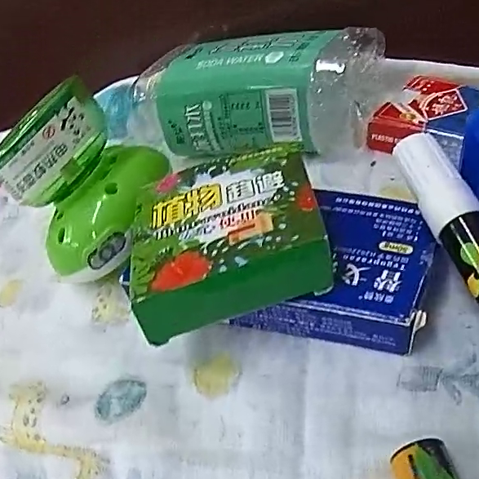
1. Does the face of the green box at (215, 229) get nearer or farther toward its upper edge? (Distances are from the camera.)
Farther.
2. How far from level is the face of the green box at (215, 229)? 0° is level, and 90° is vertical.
1°.
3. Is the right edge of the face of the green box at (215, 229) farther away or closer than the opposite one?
Closer.
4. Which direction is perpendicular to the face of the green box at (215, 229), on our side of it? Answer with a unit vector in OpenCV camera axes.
x=-0.23, y=-0.74, z=-0.64
